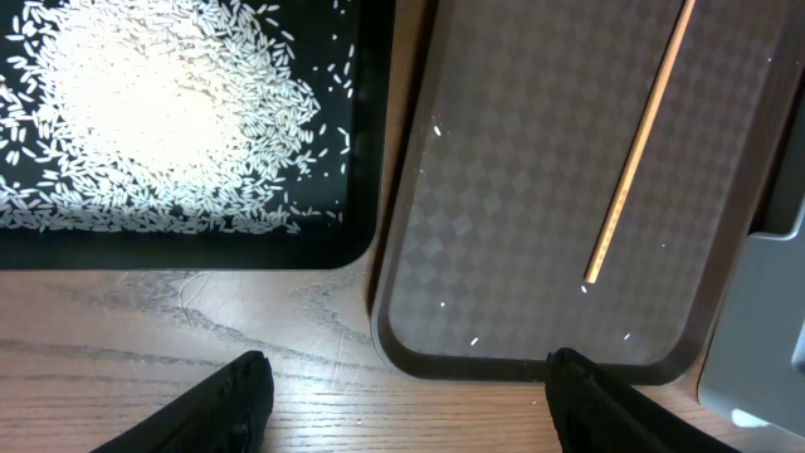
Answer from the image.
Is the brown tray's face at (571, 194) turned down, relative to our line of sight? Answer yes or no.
Yes
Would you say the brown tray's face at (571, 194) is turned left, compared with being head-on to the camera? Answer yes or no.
No
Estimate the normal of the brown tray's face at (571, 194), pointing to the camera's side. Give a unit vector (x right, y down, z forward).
[0.29, 0.20, -0.94]
